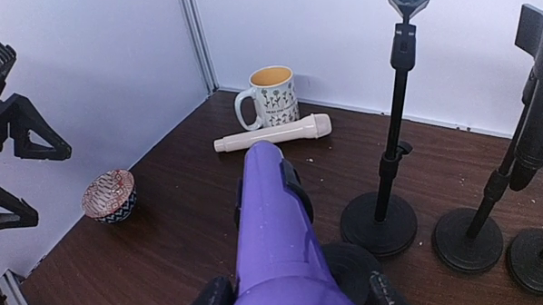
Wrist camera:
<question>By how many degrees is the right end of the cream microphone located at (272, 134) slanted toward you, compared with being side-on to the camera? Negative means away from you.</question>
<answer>8</answer>
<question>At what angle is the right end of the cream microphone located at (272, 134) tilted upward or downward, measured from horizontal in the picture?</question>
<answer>11° upward</answer>
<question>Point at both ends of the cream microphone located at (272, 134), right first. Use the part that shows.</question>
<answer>(331, 123) and (214, 146)</answer>
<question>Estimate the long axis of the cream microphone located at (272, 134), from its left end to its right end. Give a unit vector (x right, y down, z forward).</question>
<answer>(0.97, -0.18, -0.14)</answer>
